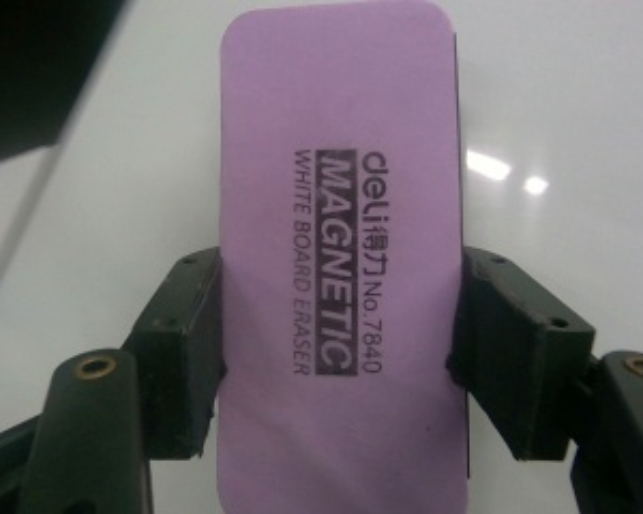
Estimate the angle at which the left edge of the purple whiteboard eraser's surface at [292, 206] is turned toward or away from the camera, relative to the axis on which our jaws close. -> Away by 6°
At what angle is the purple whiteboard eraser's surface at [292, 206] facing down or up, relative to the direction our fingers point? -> Up by 16°
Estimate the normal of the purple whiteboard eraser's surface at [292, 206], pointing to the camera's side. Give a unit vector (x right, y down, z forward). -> x=-0.05, y=0.04, z=-1.00
